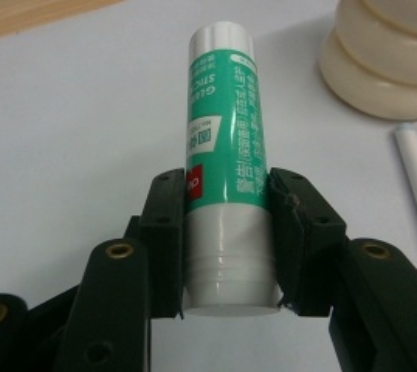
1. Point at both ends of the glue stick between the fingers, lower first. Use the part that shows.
(229, 315) and (221, 22)
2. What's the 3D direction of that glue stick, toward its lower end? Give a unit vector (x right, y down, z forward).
x=0.00, y=0.91, z=-0.42
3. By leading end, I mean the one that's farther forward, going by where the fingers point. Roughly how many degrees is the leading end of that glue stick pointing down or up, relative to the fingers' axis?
48° up
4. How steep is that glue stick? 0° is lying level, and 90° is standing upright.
7°
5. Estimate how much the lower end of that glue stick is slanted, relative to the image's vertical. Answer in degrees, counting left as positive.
-2
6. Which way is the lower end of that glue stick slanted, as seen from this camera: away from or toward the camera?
Toward
